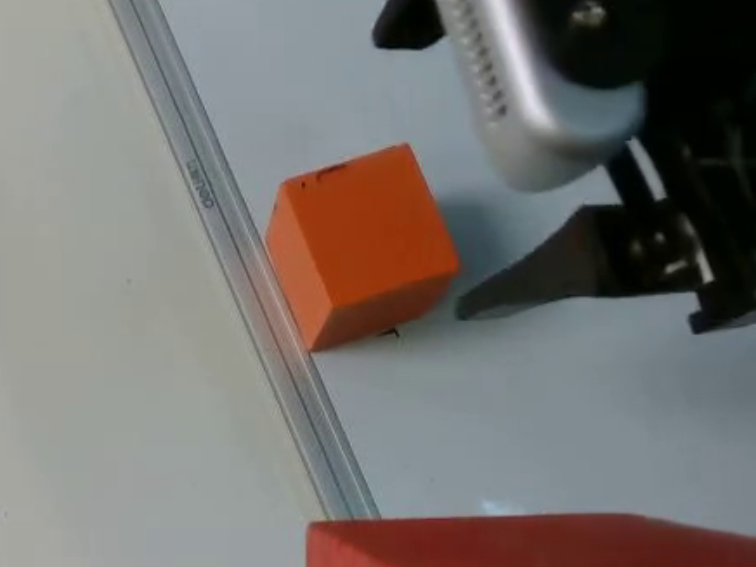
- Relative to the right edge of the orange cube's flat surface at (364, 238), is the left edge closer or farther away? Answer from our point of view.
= Closer.
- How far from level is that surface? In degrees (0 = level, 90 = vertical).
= 5 degrees.
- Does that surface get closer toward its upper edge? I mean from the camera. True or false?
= False.
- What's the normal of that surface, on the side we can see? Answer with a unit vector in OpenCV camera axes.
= (0.14, -0.35, -0.93)
